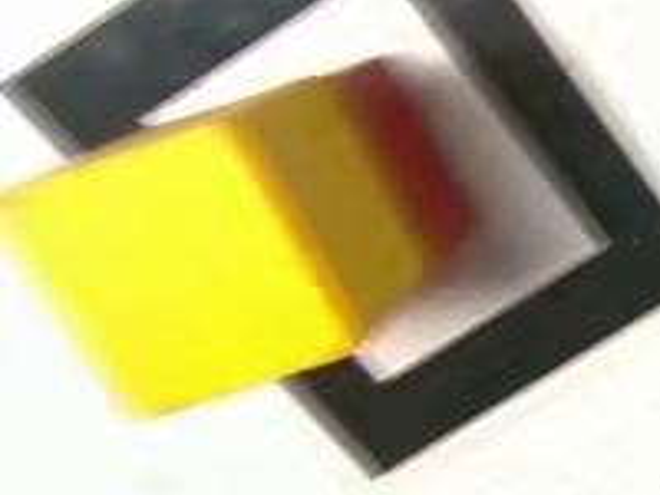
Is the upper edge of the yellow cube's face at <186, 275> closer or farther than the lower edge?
Closer.

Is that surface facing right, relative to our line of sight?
No.

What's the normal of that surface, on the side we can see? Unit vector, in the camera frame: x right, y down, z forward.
(-0.32, 0.29, -0.90)

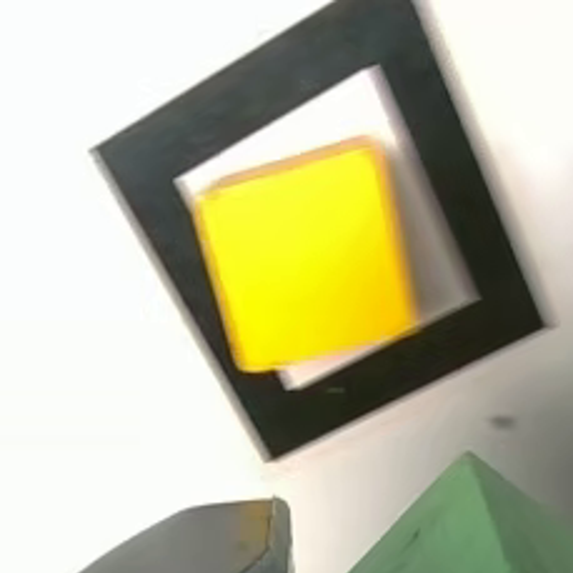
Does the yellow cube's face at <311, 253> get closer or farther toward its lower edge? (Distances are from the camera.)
Farther.

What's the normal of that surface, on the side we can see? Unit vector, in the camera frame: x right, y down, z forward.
(-0.08, 0.18, -0.98)

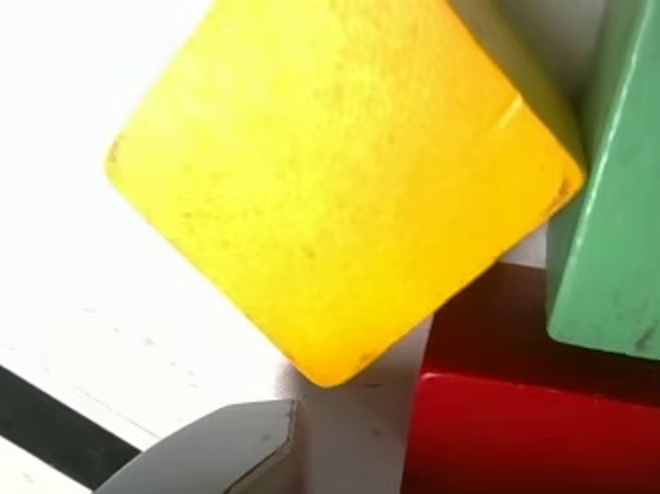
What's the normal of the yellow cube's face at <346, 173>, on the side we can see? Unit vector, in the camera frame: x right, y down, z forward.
(-0.20, 0.28, -0.94)

